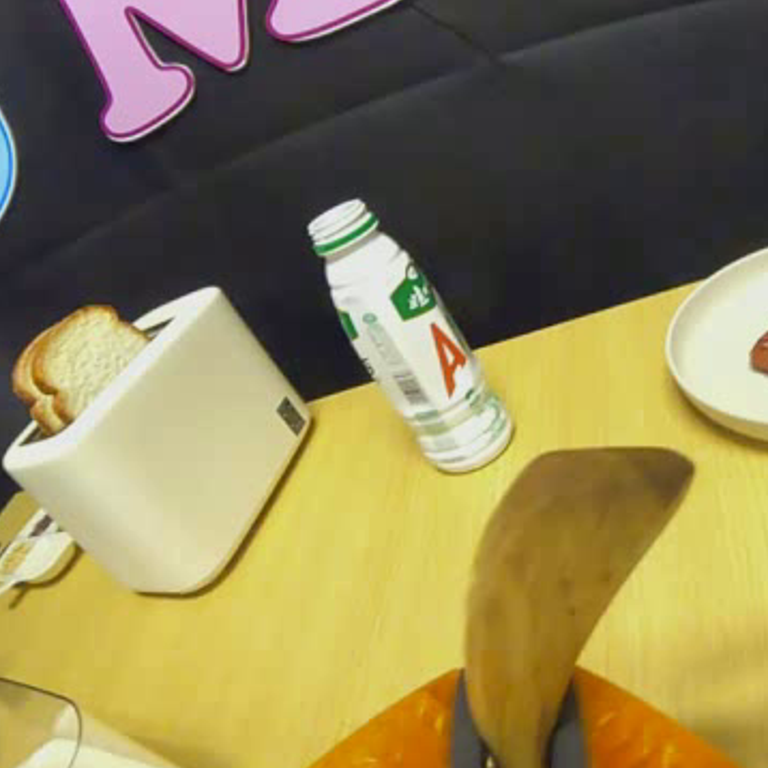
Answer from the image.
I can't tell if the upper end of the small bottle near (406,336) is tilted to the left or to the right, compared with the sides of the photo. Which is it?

left

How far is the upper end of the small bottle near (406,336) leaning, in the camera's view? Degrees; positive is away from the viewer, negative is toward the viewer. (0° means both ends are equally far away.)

-15

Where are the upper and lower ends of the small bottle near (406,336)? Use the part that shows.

(329,209) and (485,462)

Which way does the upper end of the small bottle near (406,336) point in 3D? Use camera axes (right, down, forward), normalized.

(-0.48, -0.83, -0.30)

